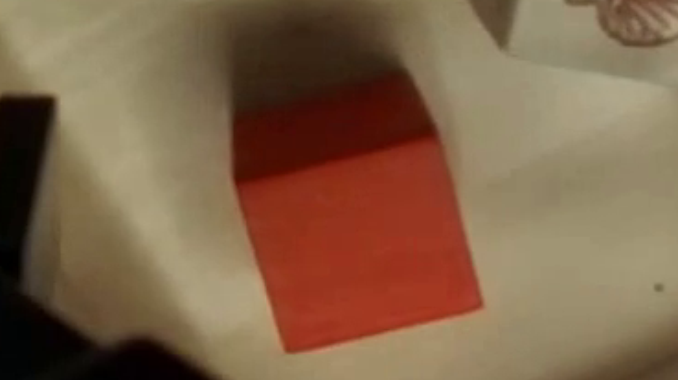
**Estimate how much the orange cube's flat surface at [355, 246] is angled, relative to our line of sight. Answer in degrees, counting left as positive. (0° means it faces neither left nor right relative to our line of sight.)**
-7

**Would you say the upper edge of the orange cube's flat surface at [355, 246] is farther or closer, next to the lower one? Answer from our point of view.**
closer

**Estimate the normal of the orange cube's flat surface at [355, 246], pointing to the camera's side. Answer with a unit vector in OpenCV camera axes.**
x=0.10, y=0.36, z=-0.93

